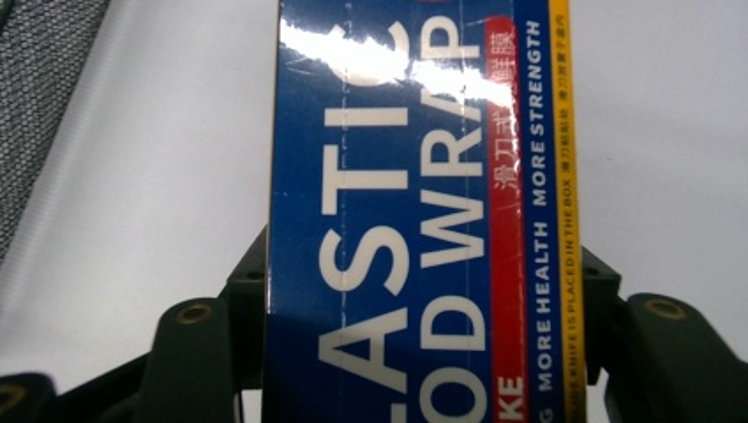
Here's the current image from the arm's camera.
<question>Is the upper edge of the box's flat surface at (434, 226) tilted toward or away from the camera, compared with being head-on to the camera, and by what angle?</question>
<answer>3° away</answer>
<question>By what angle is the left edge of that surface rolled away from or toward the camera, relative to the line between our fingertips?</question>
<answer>3° away</answer>
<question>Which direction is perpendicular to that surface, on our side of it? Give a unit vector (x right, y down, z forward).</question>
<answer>(-0.05, -0.09, -0.99)</answer>
